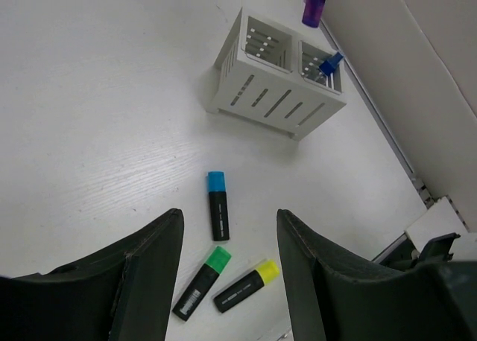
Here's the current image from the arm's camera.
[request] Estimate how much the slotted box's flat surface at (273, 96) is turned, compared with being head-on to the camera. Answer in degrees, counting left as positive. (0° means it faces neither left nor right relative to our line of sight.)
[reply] 1
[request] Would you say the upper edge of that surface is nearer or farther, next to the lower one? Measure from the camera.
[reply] nearer
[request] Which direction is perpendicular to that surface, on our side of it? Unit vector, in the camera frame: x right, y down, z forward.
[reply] [-0.07, 0.90, -0.42]
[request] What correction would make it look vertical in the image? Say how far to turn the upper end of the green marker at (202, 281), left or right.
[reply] turn it left by 35 degrees
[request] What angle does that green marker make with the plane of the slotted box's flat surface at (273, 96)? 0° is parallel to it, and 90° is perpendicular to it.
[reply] 59 degrees
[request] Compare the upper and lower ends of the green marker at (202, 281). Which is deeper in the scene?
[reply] upper
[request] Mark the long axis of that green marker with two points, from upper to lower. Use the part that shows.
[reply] (225, 249) and (178, 316)
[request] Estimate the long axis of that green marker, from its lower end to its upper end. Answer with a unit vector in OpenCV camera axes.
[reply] [0.55, -0.68, 0.49]
